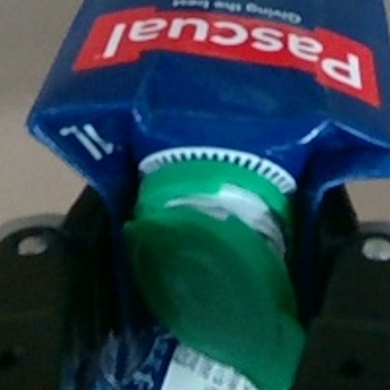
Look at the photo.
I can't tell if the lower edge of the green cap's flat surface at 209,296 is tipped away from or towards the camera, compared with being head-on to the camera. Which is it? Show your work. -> Normal (right, down, forward): (-0.39, 0.56, -0.73)
Result: away
